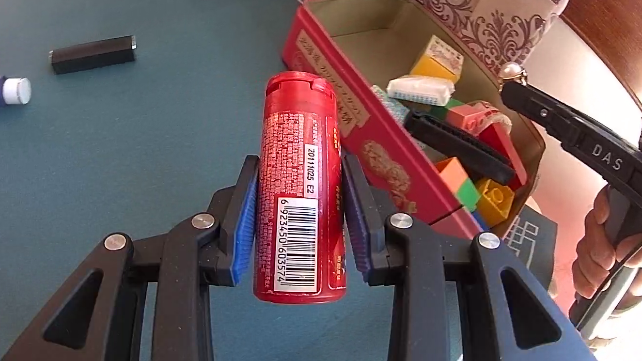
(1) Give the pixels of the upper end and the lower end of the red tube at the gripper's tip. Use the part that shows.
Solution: 300,71 and 300,303
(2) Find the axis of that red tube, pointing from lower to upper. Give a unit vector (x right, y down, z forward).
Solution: (-0.03, -0.96, 0.28)
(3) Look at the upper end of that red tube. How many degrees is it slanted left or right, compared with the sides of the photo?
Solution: 0 deg
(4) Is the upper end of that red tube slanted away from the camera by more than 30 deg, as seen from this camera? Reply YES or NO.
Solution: NO
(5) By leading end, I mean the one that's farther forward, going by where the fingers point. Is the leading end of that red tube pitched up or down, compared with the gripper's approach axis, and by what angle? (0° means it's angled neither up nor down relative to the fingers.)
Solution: 41 deg up
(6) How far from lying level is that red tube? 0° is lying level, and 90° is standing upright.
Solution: 7 deg
